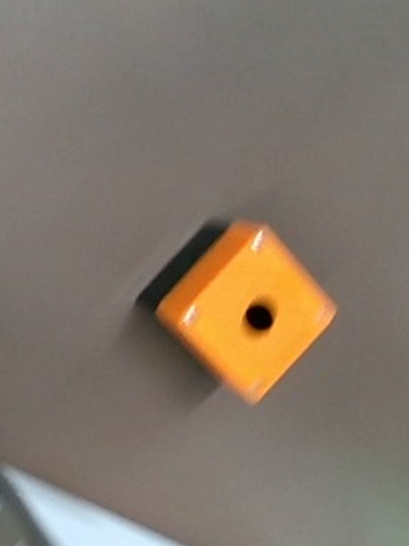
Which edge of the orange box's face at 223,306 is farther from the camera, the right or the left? Right.
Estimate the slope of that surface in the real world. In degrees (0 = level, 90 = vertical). 0 deg.
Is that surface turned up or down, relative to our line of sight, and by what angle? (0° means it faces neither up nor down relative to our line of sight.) 14 deg down.
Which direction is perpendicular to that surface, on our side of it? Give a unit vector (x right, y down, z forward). (0.46, 0.17, -0.87)
